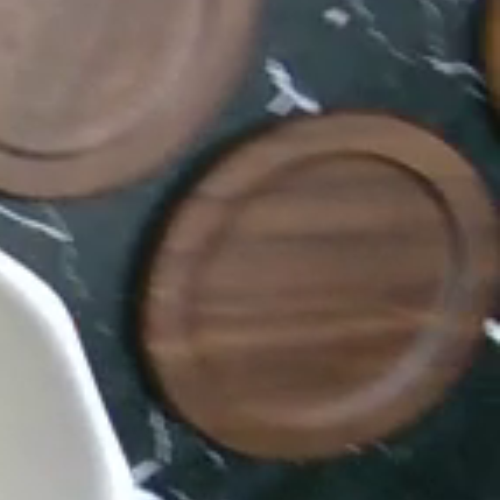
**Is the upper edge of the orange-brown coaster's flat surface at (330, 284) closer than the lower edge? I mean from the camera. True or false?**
True.

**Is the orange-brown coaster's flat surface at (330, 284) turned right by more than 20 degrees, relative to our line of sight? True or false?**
True.

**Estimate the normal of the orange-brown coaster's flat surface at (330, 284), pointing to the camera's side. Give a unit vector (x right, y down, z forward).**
[0.55, 0.21, -0.81]

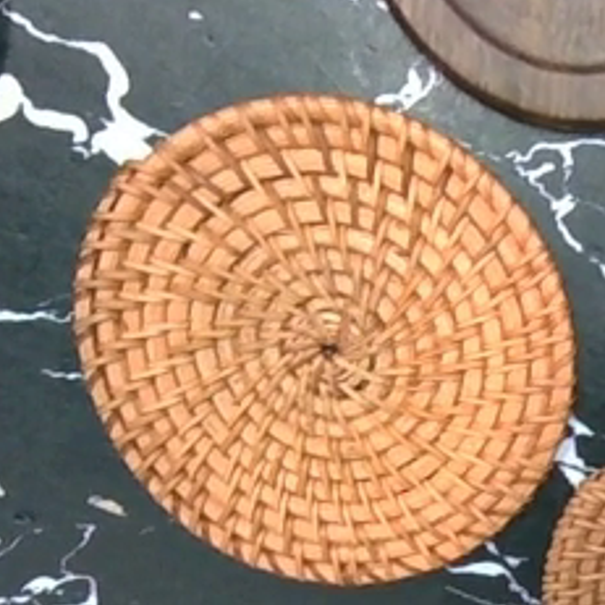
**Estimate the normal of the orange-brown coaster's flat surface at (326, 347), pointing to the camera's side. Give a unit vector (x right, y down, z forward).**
[-0.22, 0.07, -0.97]

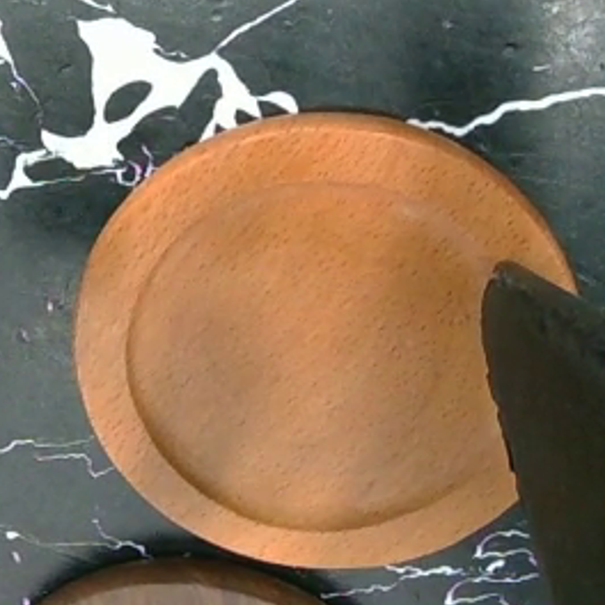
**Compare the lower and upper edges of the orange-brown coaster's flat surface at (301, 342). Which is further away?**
The lower edge.

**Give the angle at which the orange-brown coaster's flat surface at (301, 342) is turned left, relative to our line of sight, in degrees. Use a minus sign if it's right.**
1

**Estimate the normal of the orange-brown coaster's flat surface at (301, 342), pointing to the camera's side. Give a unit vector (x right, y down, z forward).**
[-0.01, 0.44, -0.90]

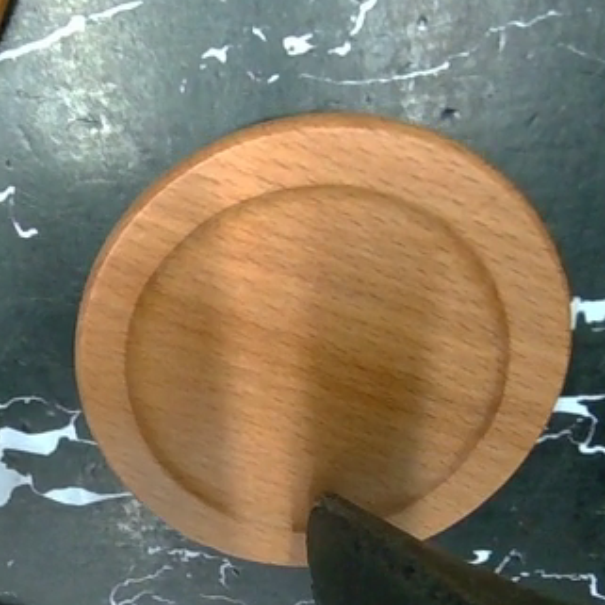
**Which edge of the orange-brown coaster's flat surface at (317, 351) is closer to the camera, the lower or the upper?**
The upper edge.

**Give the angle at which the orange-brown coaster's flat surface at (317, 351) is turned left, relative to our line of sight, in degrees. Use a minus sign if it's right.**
-7

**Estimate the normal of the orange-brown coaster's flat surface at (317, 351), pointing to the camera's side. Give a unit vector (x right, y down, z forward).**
[0.09, 0.31, -0.95]

